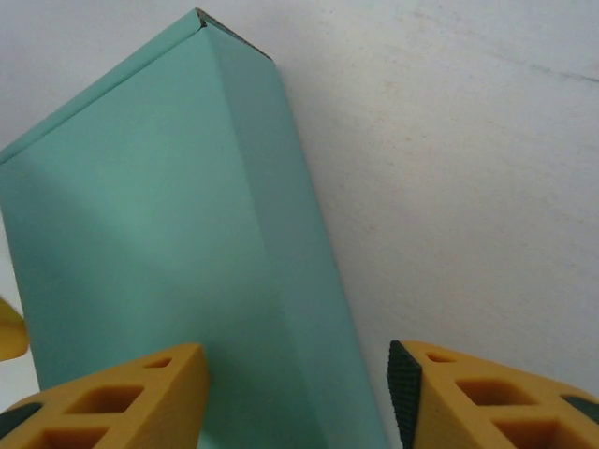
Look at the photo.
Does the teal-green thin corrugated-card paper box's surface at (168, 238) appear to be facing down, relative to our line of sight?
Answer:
Yes.
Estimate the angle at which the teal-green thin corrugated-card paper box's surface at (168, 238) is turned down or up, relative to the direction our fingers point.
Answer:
Up by 21°.
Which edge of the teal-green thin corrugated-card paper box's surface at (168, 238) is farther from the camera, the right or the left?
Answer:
Left.
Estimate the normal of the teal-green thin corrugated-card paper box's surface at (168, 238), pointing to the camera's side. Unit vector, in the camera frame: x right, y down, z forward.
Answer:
(-0.41, 0.08, -0.91)
